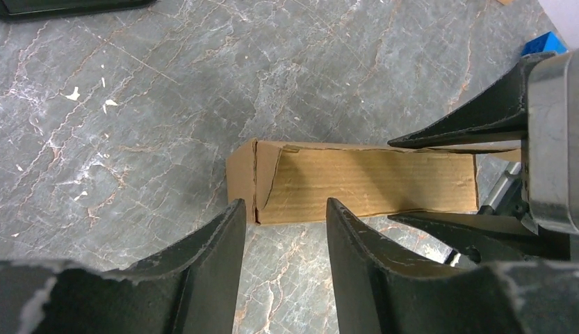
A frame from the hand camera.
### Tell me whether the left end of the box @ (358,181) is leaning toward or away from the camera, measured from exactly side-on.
toward

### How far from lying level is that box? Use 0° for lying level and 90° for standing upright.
2 degrees

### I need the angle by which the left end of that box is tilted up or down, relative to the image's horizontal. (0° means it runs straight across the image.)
0 degrees

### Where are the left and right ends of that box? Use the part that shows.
(226,180) and (519,182)

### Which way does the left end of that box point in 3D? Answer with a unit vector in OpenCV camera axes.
(-0.92, -0.03, -0.38)

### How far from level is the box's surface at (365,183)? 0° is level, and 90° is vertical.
4 degrees

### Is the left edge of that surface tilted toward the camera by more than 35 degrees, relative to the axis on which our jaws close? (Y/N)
N

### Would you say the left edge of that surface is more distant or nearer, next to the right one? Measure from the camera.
nearer

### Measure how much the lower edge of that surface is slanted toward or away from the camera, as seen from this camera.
toward by 3 degrees

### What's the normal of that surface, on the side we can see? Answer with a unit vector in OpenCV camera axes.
(0.38, -0.09, -0.92)

